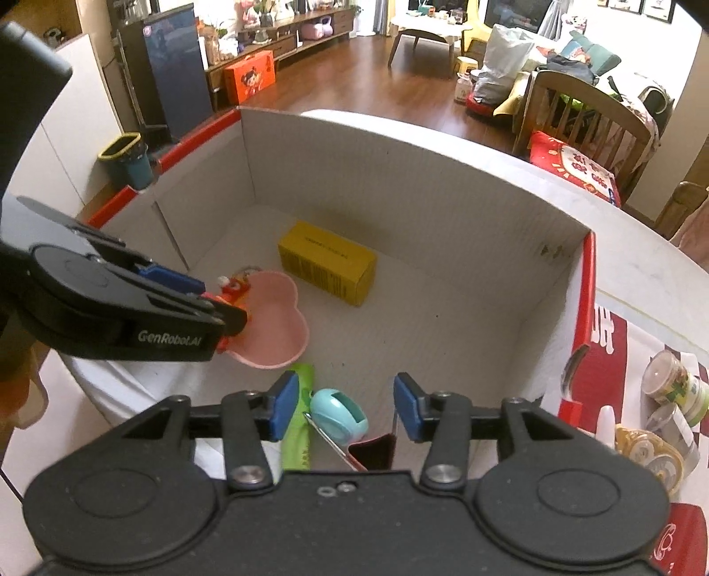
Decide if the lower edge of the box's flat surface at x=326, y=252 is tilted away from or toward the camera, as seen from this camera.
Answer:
toward the camera
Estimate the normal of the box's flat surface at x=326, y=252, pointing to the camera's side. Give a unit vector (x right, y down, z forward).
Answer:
[-0.04, -0.48, -0.88]
